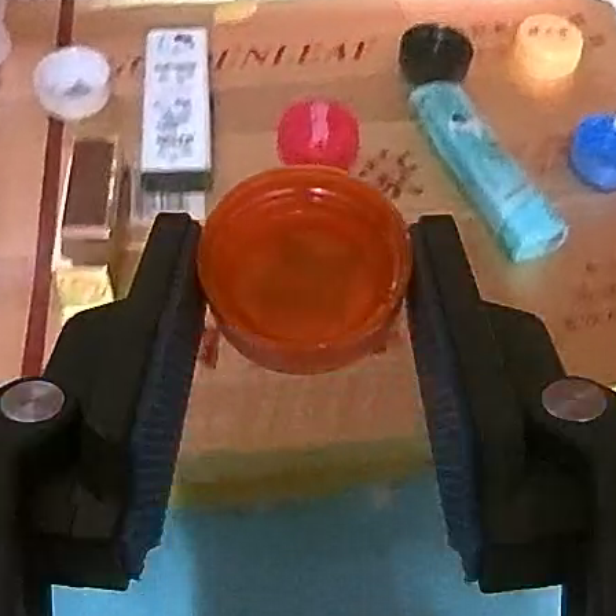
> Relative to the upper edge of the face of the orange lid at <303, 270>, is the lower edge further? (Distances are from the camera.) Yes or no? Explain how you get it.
Normal (right, down, forward): (0.10, -0.16, -0.98)
Result: No.
